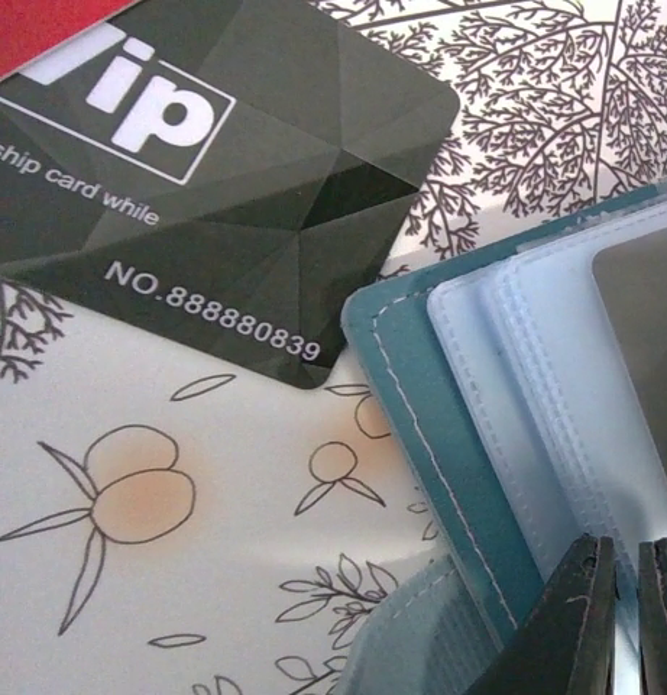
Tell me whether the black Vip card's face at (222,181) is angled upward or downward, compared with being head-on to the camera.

Upward

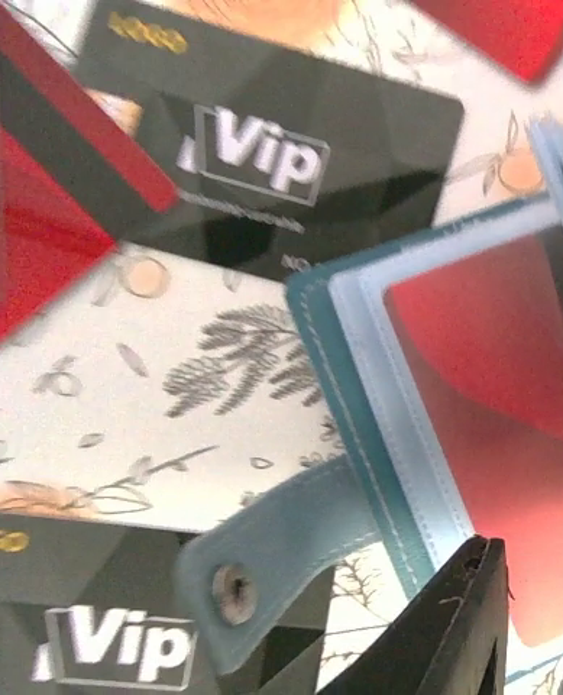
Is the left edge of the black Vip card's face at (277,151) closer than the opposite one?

No

